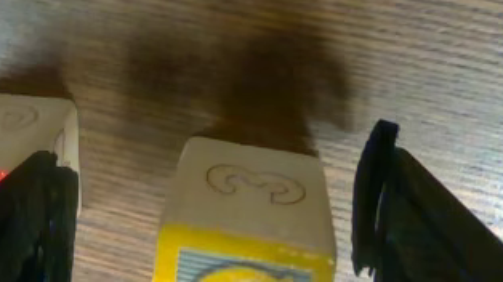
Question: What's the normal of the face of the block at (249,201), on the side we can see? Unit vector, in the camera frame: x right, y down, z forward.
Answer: (0.10, -0.86, -0.51)

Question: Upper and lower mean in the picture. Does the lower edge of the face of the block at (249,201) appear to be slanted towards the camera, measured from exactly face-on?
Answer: Yep

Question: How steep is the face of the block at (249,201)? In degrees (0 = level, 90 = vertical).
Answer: 88°

